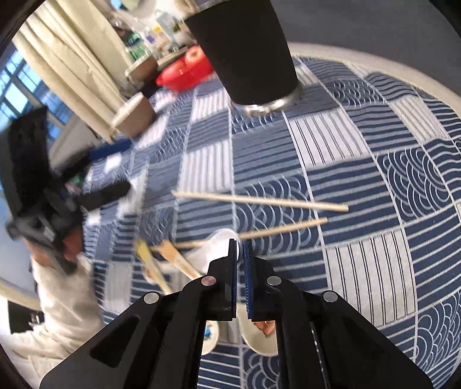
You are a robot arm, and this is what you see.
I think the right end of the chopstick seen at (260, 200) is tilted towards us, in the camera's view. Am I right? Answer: yes
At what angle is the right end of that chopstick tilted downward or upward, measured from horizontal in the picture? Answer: 5 degrees downward
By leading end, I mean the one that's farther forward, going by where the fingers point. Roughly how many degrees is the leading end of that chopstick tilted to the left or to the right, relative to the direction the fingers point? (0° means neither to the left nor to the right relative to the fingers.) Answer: 61 degrees to the left
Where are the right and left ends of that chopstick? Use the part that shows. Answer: (348, 208) and (172, 193)
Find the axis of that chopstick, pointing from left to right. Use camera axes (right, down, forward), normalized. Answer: (0.86, 0.06, -0.51)
